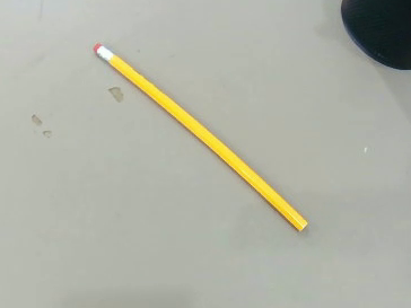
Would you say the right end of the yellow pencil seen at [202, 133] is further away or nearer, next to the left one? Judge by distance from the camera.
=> nearer
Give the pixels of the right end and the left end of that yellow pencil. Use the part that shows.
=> [304, 227] and [94, 46]
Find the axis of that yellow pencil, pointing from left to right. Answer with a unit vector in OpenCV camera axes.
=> (0.73, 0.65, -0.22)
